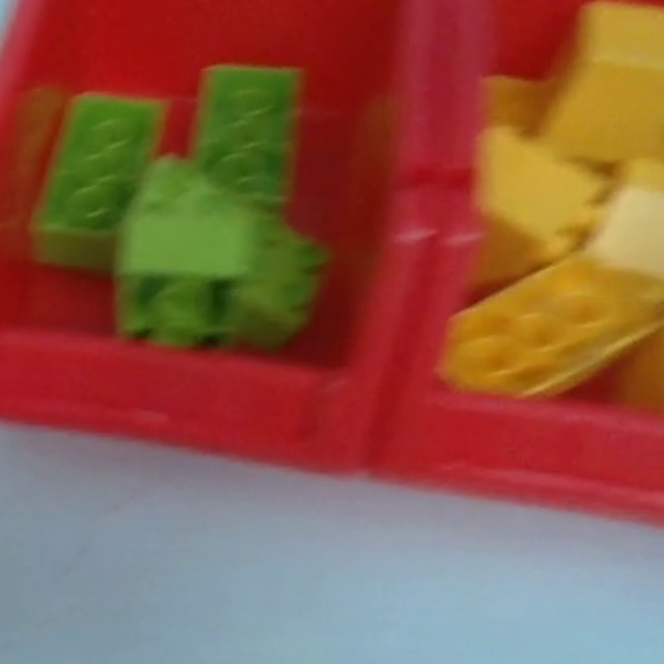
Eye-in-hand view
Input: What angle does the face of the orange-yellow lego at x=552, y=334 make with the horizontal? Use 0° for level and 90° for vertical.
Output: 6 degrees.
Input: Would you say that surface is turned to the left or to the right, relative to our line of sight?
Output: To the right.
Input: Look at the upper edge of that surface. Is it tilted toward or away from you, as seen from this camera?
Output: Away from me.
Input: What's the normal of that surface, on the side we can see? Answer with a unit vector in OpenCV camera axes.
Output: (0.20, -0.49, -0.85)
